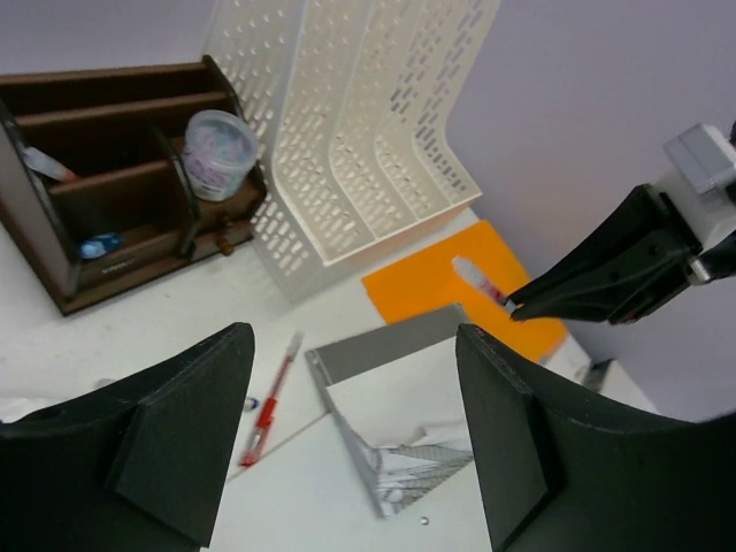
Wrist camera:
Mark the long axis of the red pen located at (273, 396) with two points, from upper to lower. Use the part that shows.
(298, 331) and (246, 467)
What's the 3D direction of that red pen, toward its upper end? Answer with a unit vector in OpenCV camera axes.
[0.21, -0.71, 0.67]
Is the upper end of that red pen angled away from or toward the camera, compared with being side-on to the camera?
Away.
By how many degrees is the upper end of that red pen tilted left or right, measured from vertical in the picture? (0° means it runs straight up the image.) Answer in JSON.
{"direction": "right", "degrees": 21}
